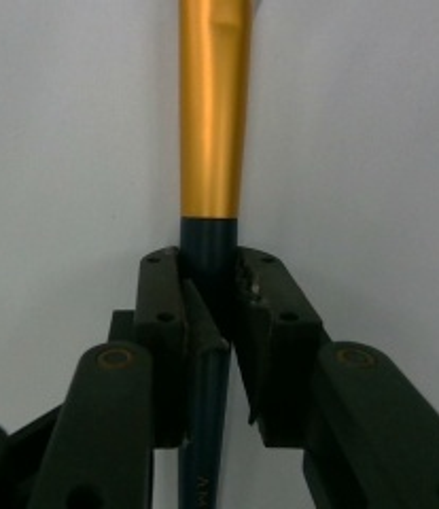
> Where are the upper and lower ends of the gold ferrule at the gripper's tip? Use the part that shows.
<215, 0> and <207, 216>
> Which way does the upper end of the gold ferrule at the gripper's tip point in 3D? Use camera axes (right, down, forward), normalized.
[0.04, -0.98, -0.22]
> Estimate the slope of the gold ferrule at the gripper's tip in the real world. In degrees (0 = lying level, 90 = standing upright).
5°
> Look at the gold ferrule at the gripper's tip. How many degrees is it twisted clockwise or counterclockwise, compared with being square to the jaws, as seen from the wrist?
clockwise by 1°
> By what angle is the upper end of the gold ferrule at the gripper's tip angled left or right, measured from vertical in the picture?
right by 2°
